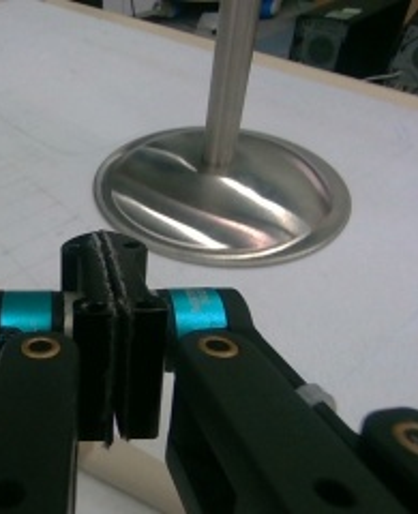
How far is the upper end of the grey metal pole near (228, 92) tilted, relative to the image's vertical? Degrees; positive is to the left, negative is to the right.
-9
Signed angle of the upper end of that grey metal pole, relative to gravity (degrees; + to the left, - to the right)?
0
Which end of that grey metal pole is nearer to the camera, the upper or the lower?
the upper end
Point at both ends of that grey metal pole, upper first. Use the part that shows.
(242, 0) and (215, 173)
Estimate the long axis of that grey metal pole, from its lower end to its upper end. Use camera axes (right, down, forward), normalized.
[0.12, -0.72, -0.68]
